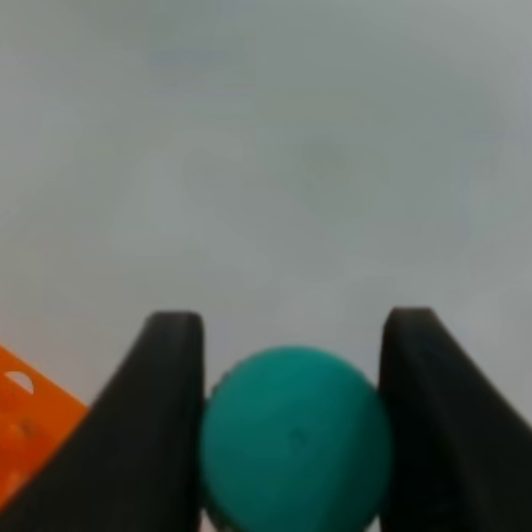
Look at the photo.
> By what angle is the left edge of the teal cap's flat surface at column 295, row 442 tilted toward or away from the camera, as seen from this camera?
Toward the camera by 10°.
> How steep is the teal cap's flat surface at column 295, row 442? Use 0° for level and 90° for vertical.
16°.
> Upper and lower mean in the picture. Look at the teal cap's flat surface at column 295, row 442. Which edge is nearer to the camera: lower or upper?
The lower edge.
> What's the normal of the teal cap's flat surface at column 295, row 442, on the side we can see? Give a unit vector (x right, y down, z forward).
[0.13, -0.65, -0.75]
